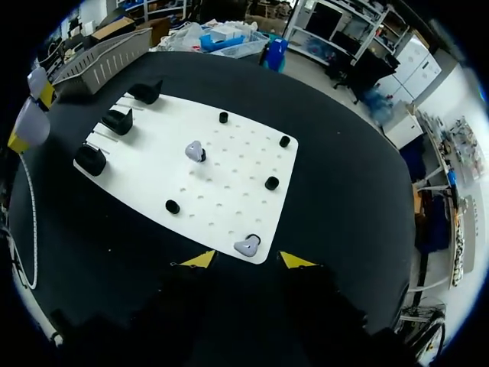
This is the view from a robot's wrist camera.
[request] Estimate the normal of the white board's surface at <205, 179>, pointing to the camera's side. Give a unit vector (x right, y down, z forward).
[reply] [0.16, -0.36, -0.92]
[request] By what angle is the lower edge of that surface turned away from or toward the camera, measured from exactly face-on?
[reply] 23 degrees toward the camera
